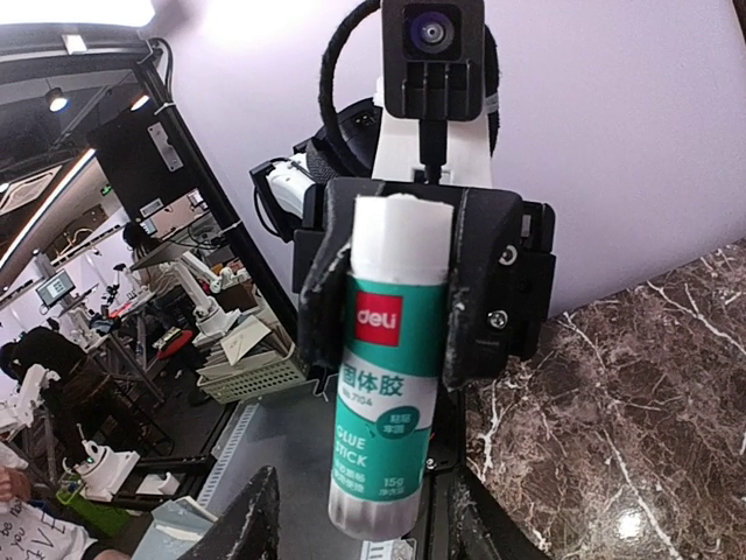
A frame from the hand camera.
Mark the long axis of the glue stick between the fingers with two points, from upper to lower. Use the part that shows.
column 409, row 195 and column 368, row 540
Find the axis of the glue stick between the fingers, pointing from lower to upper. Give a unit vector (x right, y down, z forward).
[0.10, -0.99, -0.11]
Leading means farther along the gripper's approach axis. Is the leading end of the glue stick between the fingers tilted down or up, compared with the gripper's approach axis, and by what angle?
71 degrees up.
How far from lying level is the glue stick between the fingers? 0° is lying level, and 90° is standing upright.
54 degrees.
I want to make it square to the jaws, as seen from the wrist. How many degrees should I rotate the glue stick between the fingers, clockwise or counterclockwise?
Turn it 6 degrees counterclockwise.
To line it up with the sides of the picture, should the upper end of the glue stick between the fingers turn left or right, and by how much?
Turn it 7 degrees left.
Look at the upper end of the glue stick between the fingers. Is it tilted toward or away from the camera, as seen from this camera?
Toward.
